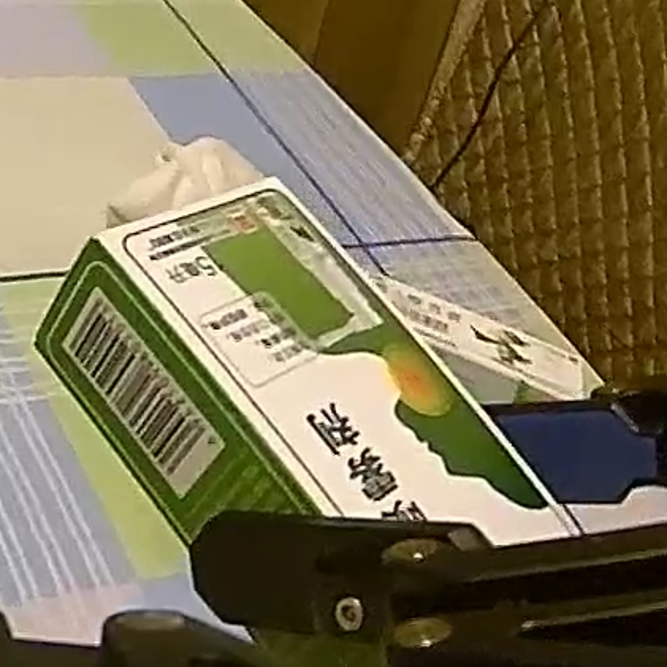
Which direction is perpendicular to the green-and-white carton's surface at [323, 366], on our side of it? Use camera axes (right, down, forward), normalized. [0.50, -0.63, -0.59]
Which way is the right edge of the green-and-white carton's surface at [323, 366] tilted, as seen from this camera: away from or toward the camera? Away.
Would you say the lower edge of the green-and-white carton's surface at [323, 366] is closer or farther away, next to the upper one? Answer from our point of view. Closer.
